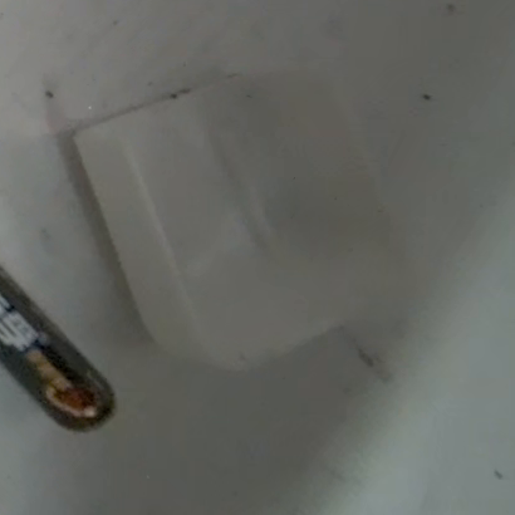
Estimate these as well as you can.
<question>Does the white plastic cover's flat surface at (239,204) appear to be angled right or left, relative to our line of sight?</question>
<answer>right</answer>
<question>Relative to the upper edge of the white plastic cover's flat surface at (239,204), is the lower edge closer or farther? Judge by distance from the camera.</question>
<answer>closer</answer>
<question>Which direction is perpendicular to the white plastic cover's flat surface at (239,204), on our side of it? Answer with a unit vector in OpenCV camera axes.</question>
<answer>(0.77, -0.30, -0.55)</answer>
